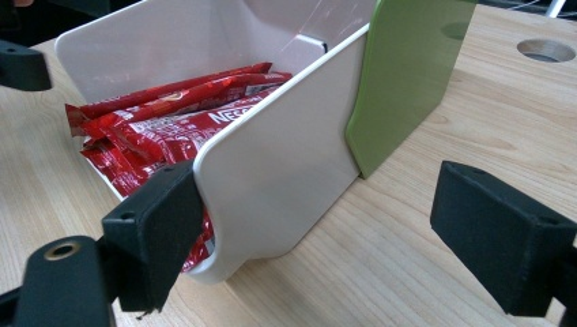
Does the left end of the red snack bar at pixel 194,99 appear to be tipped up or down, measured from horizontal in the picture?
Down.

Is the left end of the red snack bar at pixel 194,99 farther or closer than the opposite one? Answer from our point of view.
Closer.

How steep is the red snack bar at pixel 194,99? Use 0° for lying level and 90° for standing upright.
15 degrees.

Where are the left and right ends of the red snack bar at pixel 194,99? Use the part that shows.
82,128 and 290,73

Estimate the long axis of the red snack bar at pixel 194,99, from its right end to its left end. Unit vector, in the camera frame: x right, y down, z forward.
(-0.71, 0.37, -0.61)

